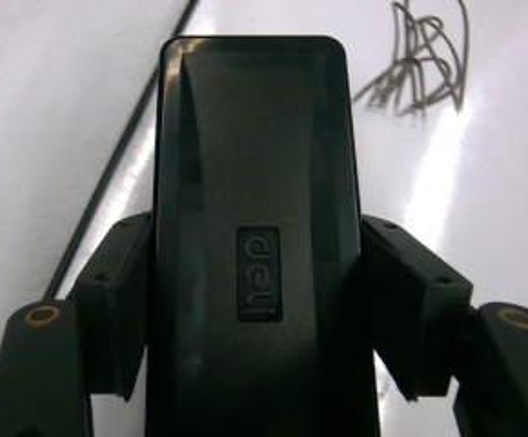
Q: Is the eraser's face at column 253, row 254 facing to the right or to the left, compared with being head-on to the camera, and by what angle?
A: Right by 5°
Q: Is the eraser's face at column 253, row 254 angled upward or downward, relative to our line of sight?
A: Up
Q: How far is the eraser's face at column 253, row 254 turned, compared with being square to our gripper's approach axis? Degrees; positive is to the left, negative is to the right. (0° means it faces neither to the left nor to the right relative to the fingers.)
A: 0
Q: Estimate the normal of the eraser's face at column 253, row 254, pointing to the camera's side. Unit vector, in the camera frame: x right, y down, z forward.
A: (0.11, -0.26, -0.96)
